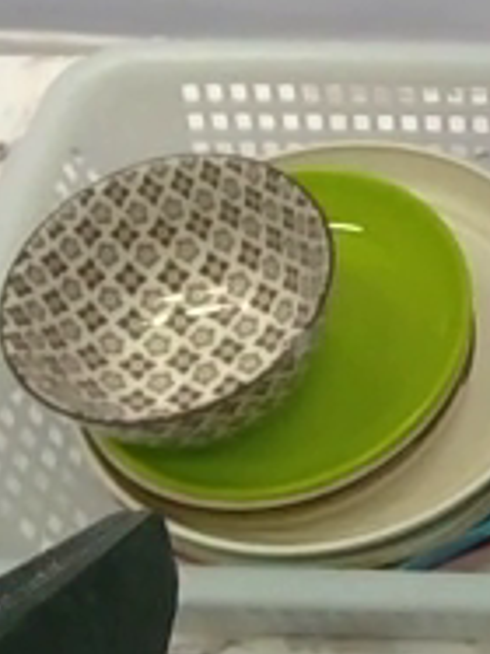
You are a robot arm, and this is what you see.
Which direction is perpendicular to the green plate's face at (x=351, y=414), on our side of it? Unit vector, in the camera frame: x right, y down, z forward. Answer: (-0.27, -0.58, -0.77)
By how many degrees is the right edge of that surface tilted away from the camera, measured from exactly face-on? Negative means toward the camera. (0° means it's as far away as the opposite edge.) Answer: -15
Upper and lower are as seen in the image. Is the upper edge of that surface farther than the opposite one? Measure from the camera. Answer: yes
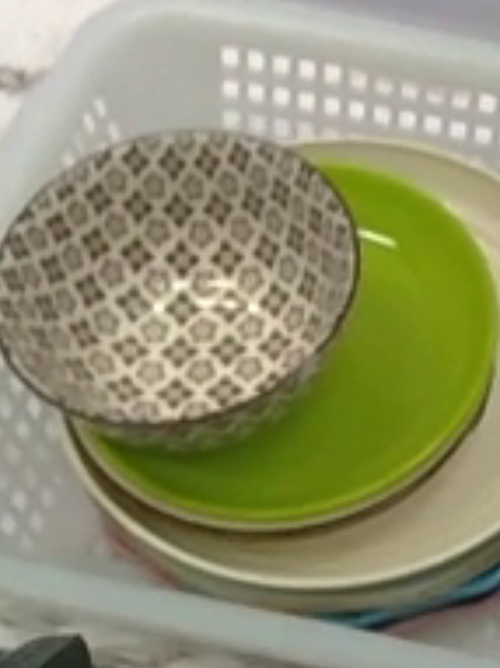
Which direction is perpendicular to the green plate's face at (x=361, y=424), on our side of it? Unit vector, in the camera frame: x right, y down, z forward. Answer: (-0.18, -0.58, -0.80)
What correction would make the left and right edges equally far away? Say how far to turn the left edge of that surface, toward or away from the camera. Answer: turn it toward the camera by 8°
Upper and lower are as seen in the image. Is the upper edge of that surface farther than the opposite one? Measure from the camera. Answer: yes
